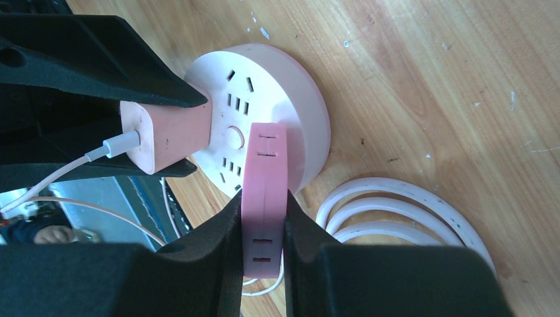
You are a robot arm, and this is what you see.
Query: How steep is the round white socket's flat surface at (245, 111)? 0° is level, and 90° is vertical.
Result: 3 degrees.
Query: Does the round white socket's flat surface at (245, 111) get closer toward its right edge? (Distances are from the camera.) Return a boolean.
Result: True
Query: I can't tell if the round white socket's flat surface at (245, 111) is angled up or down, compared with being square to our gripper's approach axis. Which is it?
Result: Up.
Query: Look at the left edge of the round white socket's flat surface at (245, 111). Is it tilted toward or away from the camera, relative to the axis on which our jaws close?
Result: Away from the camera.
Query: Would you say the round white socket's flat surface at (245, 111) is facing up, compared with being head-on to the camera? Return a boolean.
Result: False
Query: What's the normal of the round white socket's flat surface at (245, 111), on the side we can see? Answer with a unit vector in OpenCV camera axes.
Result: (-0.56, 0.33, -0.76)
